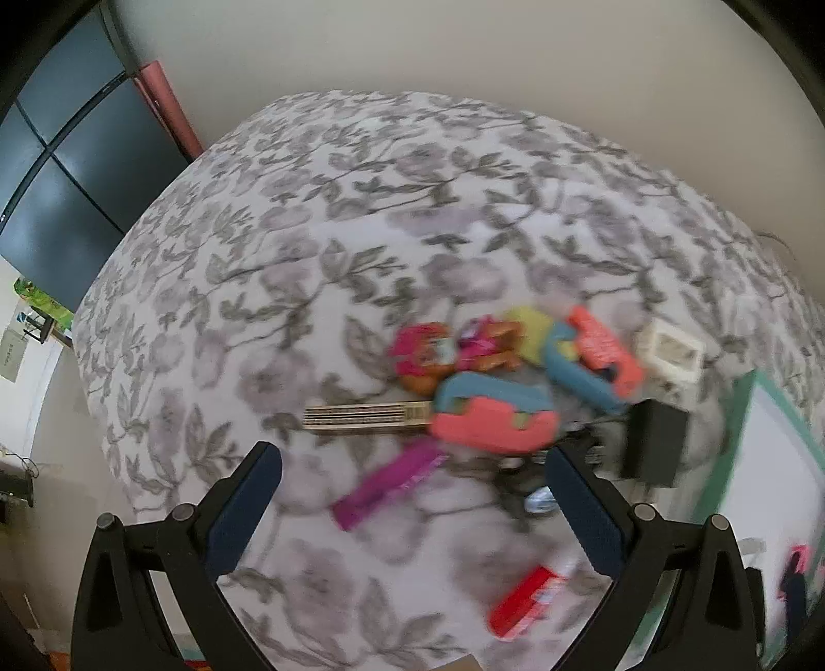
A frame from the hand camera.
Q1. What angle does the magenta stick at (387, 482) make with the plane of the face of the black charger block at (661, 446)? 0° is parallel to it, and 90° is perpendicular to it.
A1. 5°

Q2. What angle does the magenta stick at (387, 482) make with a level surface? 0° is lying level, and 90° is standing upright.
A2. 1°

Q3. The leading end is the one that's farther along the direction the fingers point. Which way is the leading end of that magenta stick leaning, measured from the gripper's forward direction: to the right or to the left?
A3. Right

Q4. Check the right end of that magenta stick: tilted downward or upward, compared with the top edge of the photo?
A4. Up

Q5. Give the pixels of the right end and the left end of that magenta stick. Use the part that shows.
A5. (440, 442) and (334, 520)

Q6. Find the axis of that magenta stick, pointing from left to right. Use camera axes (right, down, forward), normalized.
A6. x=0.78, y=-0.59, z=0.18

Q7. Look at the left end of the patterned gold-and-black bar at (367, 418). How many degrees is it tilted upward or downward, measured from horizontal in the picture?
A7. Down by 2°

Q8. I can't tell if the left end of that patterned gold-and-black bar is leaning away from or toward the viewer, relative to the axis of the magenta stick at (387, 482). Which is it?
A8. Away

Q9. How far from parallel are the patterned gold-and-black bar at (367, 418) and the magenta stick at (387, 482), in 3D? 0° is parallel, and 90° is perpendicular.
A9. 36°

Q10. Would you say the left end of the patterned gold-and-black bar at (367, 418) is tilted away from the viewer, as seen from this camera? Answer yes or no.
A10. Yes

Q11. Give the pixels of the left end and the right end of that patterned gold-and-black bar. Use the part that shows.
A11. (303, 419) and (431, 415)

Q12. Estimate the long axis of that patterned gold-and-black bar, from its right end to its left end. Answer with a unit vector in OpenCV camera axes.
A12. x=-0.99, y=0.08, z=0.10

